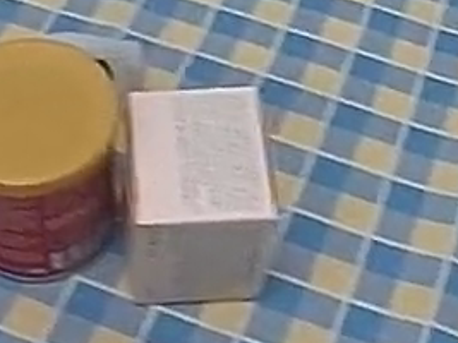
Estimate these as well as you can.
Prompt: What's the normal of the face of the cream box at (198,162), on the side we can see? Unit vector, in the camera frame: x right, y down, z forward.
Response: (0.09, -0.54, -0.83)

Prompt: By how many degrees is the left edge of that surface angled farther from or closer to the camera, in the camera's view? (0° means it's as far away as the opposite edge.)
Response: 5 degrees closer.

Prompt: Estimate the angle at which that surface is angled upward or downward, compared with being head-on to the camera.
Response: 33 degrees up.

